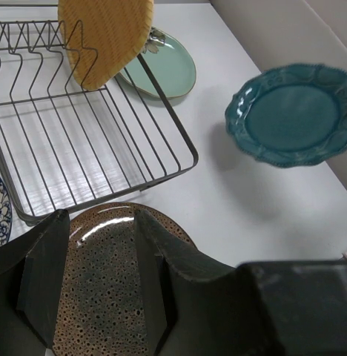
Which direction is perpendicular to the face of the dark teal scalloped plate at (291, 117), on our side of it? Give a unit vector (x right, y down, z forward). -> x=-0.34, y=-0.29, z=-0.90
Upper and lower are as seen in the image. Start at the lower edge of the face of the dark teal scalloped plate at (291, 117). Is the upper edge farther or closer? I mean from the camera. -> Farther
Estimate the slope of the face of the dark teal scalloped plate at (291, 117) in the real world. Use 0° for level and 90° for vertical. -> 50 degrees
